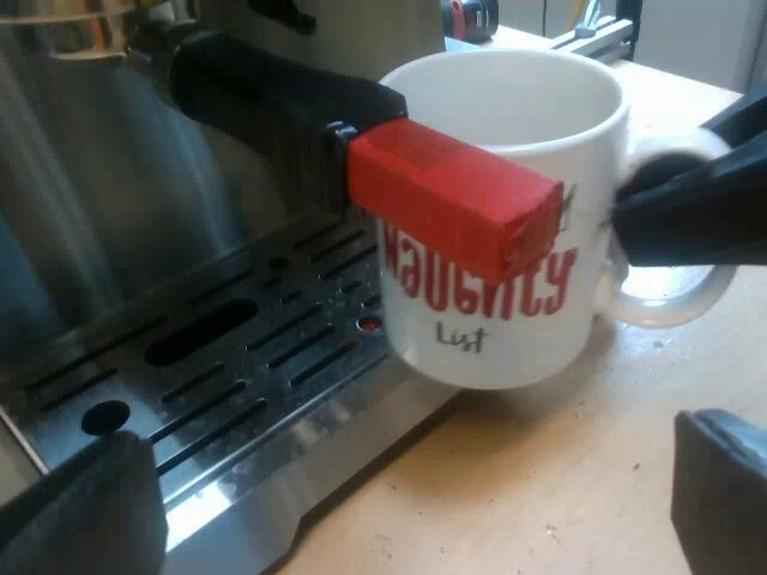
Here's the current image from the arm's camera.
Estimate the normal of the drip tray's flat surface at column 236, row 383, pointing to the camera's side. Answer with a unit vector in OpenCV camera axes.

[-0.04, -0.77, -0.64]

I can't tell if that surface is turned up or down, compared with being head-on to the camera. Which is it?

up

